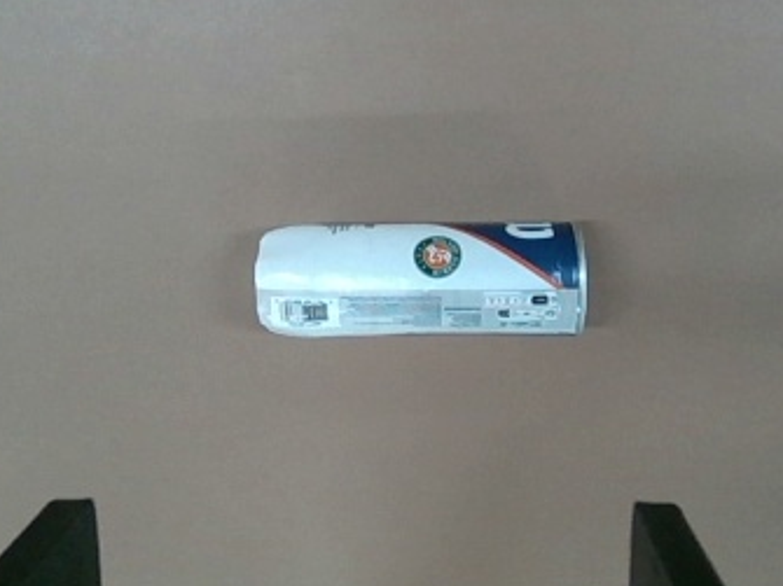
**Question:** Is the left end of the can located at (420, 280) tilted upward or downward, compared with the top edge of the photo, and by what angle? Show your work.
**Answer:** Ends: left (255, 285); right (585, 276)
Result: 1 degree down

